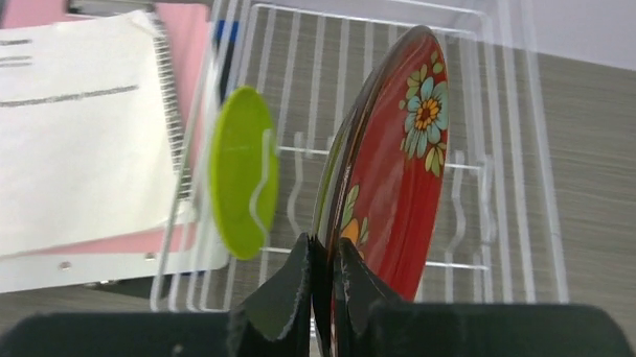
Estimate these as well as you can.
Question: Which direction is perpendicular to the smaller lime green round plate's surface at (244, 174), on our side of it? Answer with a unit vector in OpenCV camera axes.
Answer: x=0.97, y=0.00, z=-0.23

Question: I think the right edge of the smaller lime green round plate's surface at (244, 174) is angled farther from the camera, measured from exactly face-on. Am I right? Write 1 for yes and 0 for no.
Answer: 1

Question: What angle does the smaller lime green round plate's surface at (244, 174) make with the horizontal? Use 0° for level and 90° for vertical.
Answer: 71°.

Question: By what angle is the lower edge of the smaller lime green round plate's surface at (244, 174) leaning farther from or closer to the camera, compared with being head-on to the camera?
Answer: 1° closer.

